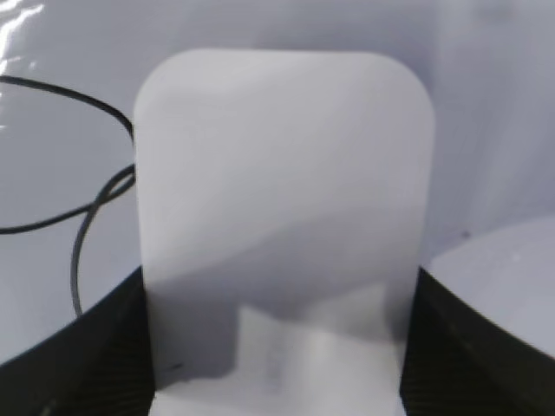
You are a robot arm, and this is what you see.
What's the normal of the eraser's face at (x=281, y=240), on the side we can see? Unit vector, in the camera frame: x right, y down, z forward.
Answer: [-0.04, 0.31, -0.95]
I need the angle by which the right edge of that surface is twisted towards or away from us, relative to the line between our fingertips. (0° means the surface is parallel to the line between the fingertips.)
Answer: 4 degrees towards us.
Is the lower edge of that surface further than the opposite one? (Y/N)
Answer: Y
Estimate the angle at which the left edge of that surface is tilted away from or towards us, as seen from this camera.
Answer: 2 degrees away from us.
